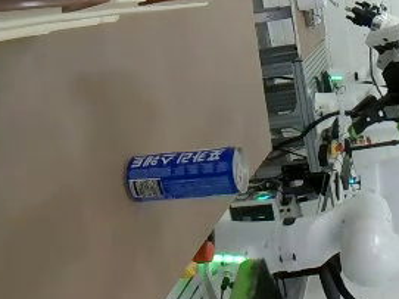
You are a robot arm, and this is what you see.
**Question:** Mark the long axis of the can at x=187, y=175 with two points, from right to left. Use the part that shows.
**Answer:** x=248, y=169 and x=126, y=180

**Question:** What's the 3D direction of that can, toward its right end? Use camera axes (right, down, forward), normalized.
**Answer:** x=0.93, y=-0.10, z=-0.35

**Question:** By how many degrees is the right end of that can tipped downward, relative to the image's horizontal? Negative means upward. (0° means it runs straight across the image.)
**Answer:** -5

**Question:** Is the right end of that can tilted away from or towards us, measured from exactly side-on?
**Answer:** towards

